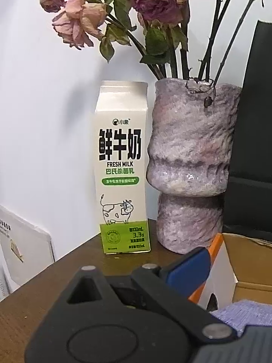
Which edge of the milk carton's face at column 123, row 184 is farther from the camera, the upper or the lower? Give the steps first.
Normal (right, down, forward): x=0.02, y=0.27, z=-0.96
Result: Lower
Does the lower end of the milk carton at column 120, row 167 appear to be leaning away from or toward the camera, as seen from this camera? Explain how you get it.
Ends: lower column 127, row 253; upper column 123, row 81
Axis, upper to lower (right, down, forward): x=0.03, y=0.97, z=0.25
Result: Away
